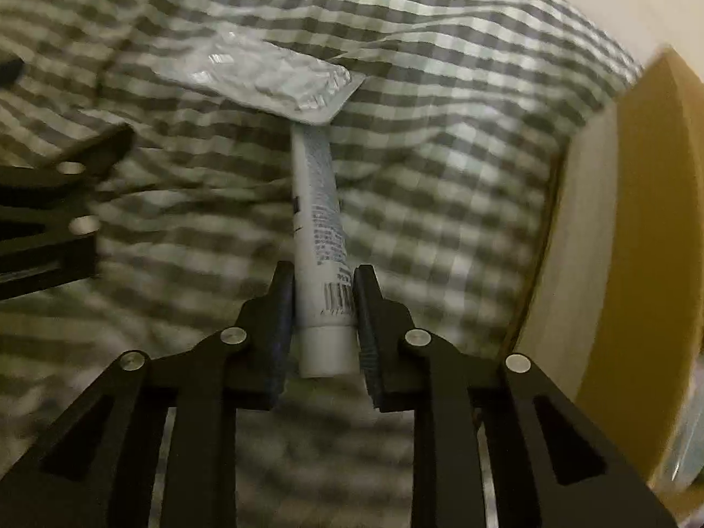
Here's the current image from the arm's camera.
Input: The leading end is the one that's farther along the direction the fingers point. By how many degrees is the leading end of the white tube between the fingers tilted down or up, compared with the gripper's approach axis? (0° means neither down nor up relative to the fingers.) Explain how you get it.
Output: Ends: upper (311, 123); lower (329, 377)
Axis, lower to upper (right, down, forward): x=-0.12, y=-0.88, z=0.46
Fingers: x=-0.07, y=-0.47, z=0.88
Result: Up by 34°
